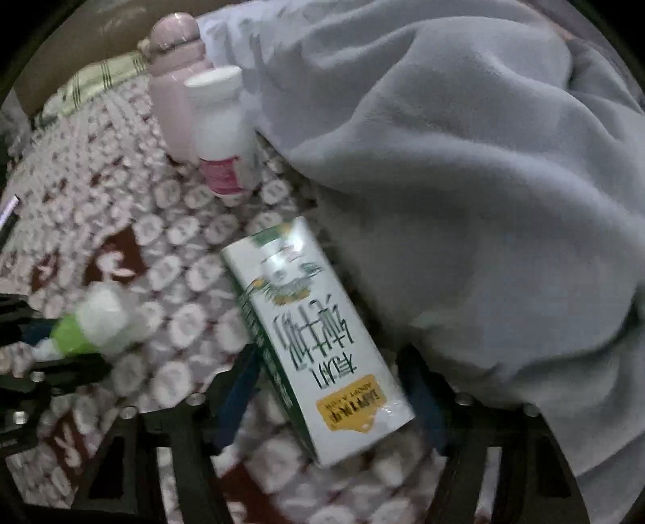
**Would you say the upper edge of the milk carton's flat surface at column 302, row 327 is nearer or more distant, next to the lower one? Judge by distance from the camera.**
more distant

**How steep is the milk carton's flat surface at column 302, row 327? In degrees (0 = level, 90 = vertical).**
4°

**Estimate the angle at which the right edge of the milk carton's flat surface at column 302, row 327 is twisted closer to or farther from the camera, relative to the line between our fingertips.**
closer by 2°

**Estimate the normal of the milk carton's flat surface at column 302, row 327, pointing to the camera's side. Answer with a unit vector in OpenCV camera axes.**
(-0.04, -0.56, -0.82)

